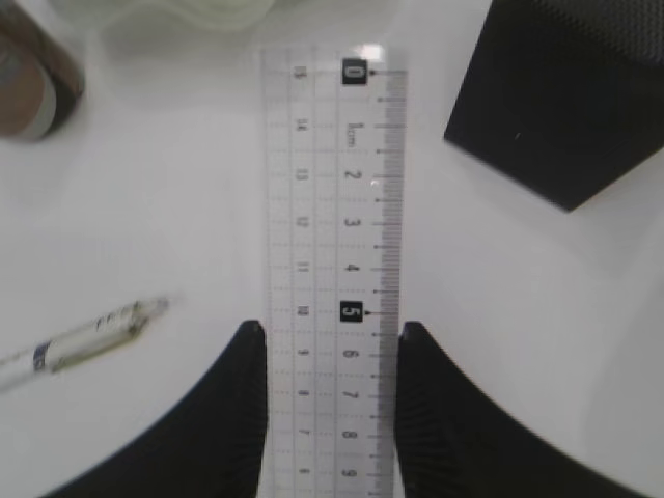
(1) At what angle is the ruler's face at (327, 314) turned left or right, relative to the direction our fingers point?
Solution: Left by 4 degrees.
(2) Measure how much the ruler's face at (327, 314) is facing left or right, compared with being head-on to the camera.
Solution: Left by 3 degrees.
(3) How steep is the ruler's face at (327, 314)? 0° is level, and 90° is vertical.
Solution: 25 degrees.
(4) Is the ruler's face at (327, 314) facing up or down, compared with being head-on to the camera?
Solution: Down.
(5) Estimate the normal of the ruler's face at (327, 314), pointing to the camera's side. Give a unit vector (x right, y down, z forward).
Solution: (-0.04, 0.26, -0.96)
